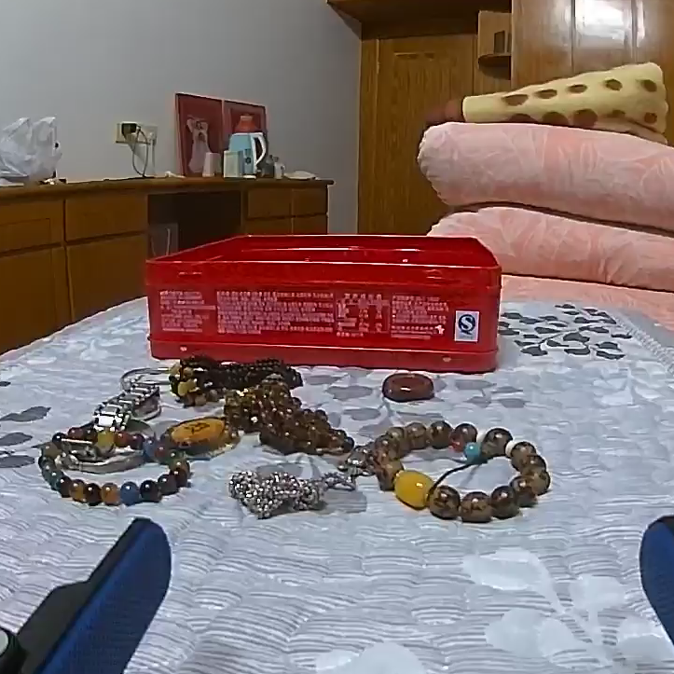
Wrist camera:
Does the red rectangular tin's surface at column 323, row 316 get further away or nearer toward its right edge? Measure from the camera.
nearer
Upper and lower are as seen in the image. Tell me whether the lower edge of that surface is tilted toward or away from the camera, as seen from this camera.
away from the camera
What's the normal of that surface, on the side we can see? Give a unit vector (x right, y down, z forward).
(-0.16, 0.23, -0.96)
